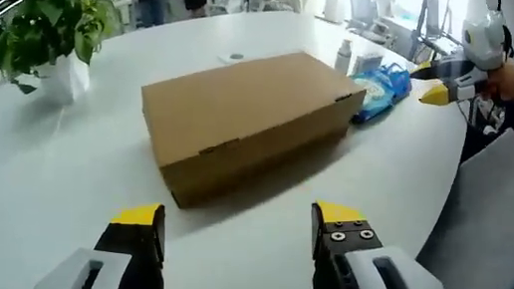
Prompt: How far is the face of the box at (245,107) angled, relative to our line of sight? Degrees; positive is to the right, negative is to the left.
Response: 1

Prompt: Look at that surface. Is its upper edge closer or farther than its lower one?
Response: farther

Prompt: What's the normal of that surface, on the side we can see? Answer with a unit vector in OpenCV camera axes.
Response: [0.05, -0.68, -0.73]

